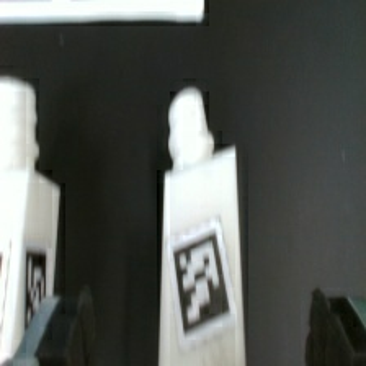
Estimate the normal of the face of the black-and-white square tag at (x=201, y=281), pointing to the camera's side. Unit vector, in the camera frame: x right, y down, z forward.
(0.01, -0.43, -0.90)

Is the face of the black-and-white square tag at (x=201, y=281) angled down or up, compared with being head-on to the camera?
up

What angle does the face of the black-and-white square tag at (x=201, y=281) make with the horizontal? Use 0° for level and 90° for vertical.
2 degrees

